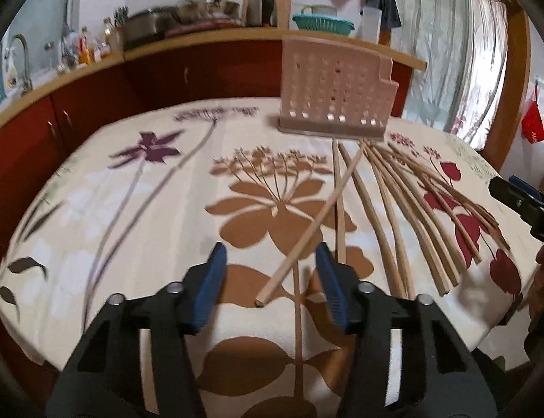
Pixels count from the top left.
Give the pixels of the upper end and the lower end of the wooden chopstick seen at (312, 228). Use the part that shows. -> (363, 148) and (255, 305)
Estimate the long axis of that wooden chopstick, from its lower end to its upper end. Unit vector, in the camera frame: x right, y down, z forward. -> x=0.56, y=-0.58, z=0.59
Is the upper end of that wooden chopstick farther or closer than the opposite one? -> farther
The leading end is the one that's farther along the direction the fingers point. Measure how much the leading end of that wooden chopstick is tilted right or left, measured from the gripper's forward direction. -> 37 degrees right
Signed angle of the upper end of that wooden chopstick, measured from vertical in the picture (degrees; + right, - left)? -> 34
